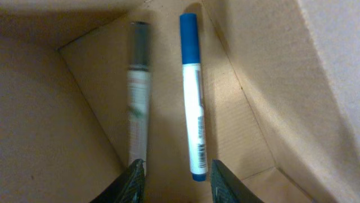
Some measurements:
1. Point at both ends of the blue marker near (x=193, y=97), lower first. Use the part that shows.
(x=199, y=181) and (x=187, y=13)
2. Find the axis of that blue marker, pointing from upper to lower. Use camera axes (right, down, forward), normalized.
(0.08, 0.99, 0.08)
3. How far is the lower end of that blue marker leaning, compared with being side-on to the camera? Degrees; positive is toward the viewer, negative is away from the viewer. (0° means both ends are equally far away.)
-5
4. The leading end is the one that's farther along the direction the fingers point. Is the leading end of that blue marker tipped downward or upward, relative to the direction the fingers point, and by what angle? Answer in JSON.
{"direction": "up", "degrees": 70}
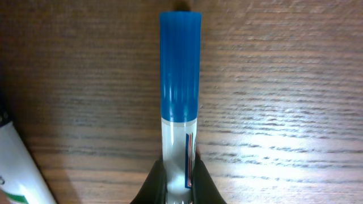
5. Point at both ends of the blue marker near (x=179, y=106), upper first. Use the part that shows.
(x=180, y=11) and (x=179, y=203)
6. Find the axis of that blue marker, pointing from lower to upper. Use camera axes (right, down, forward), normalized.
(0.01, -0.96, -0.29)
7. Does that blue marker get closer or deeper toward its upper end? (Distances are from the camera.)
closer
